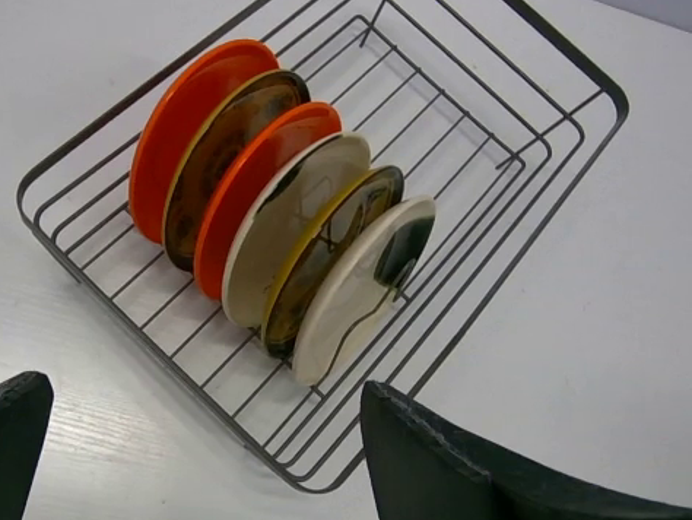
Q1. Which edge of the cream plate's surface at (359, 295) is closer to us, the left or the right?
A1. the left edge

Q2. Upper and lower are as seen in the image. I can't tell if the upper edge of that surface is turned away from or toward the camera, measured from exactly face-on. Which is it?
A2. toward

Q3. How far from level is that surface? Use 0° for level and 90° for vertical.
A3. 59 degrees

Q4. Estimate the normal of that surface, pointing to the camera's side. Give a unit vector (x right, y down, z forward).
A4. [0.79, 0.44, -0.42]

